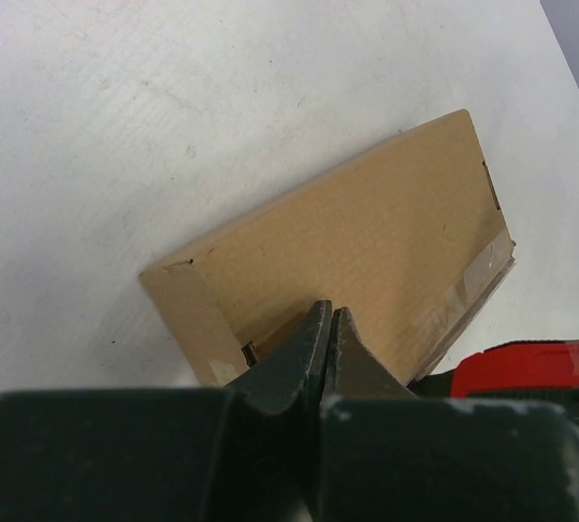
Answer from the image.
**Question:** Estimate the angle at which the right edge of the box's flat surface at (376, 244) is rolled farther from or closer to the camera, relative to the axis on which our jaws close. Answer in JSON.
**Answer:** {"direction": "farther", "degrees": 44}

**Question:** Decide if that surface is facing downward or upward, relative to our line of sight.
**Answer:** Up.

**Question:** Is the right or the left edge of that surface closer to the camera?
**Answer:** Left.

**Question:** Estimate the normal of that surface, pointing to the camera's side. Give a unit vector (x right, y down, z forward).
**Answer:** x=0.58, y=-0.09, z=-0.81

